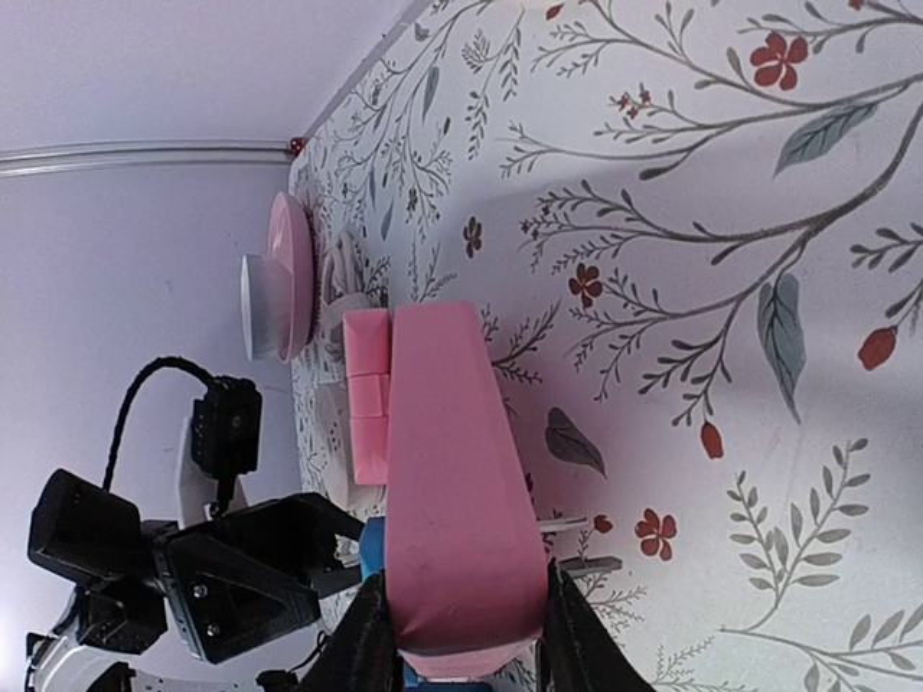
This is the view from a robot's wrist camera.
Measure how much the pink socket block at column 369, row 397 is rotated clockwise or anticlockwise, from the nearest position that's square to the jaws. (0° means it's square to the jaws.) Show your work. Ends: upper column 370, row 308; lower column 369, row 485
Axis, lower to upper (right, down, forward): x=-0.01, y=-0.98, z=0.17
Fingers: x=0.00, y=-0.43, z=0.90
Result: 1 degree clockwise
